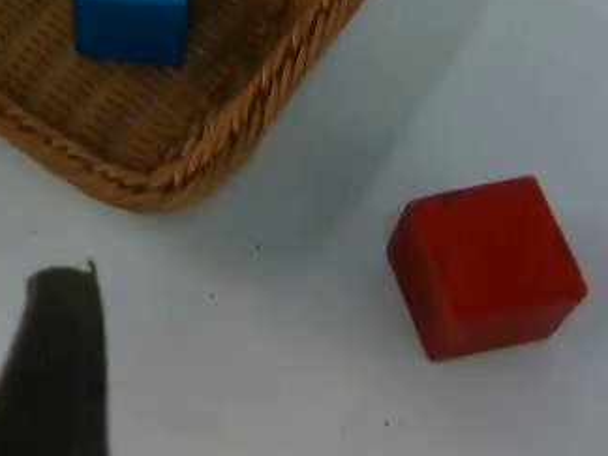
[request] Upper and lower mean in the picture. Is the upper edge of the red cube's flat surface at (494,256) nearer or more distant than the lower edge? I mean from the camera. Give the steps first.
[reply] Normal (right, down, forward): (0.12, -0.39, -0.91)
Result: More distant
